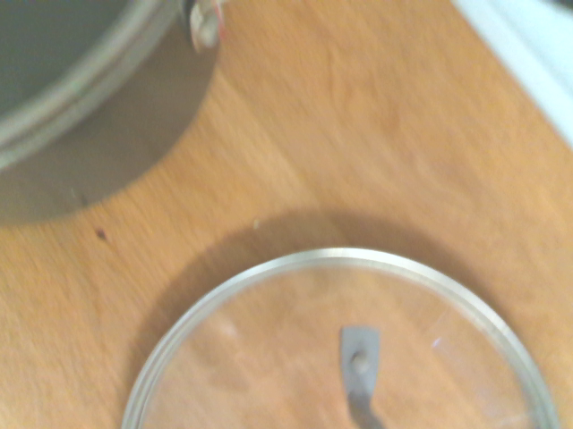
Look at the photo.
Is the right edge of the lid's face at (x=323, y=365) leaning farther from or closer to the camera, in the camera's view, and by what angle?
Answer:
Farther by 7°
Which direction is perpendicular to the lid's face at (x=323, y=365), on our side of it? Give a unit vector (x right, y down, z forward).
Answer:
(0.05, -0.11, -0.99)
